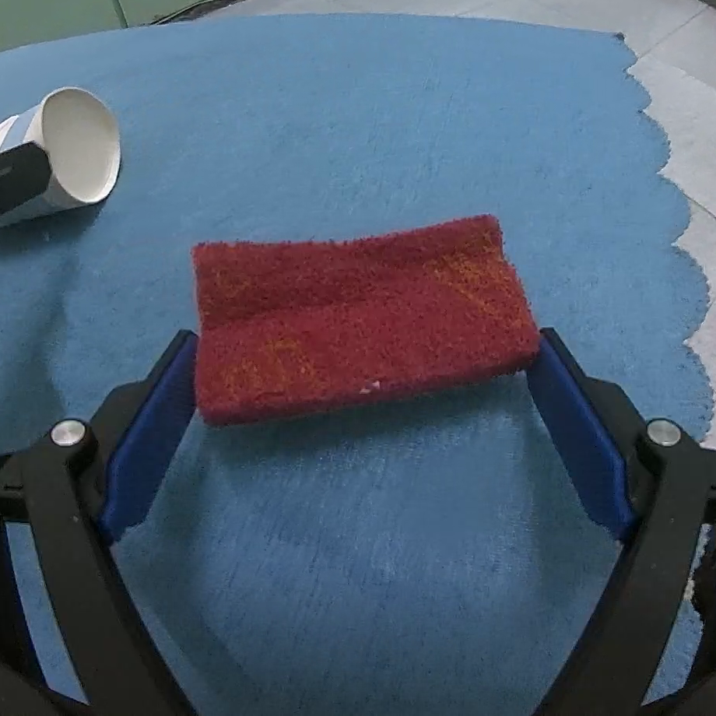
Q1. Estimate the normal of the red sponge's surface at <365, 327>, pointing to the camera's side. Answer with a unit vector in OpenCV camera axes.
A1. x=-0.06, y=-0.38, z=-0.92

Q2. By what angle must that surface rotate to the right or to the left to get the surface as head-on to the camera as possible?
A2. turn it to the right by 3 deg

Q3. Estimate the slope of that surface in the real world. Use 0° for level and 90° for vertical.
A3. 4 deg

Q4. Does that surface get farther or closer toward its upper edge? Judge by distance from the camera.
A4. farther

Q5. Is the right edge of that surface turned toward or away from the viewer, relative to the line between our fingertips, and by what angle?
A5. toward the viewer by 3 deg

